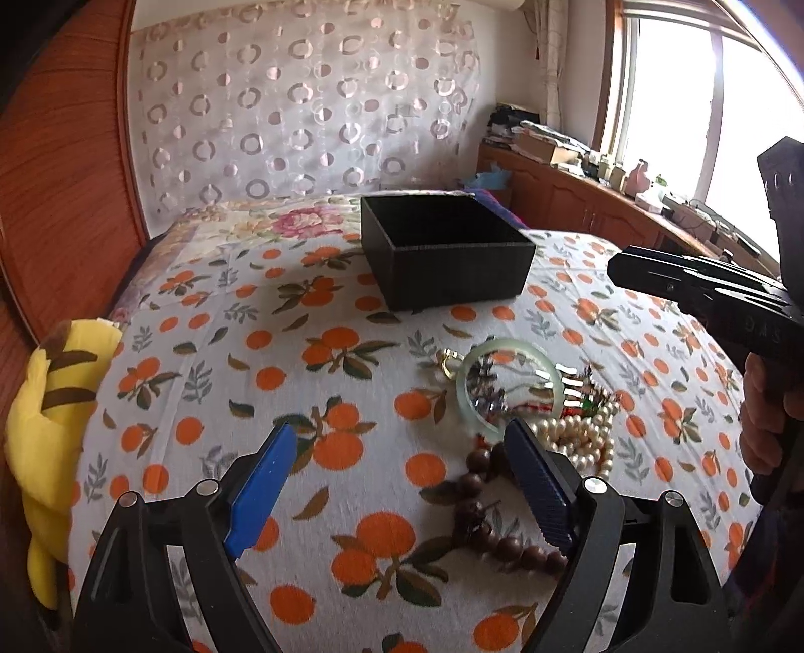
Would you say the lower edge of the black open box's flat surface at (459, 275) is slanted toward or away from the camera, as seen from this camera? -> Away
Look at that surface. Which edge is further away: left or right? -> Right
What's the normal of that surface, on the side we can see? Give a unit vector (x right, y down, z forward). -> [0.28, 0.66, -0.70]
